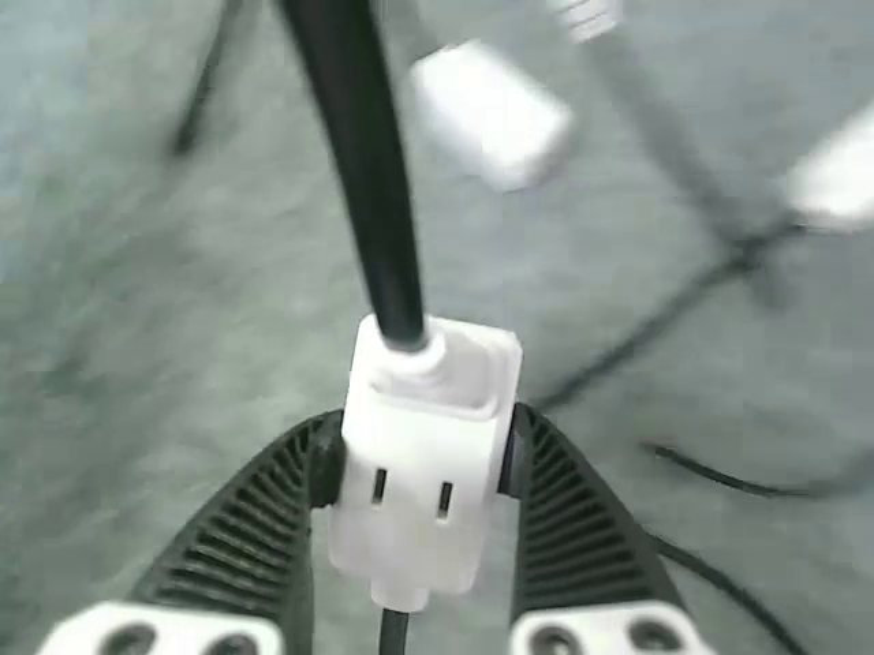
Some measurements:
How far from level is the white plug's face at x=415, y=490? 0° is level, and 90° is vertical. 18°
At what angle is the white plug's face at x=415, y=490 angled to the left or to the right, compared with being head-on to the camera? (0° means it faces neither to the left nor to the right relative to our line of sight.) 10° left
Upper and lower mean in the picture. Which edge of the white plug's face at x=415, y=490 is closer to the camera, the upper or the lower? Upper
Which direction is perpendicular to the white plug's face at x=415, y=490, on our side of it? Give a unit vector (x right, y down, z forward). x=-0.13, y=0.13, z=-0.98
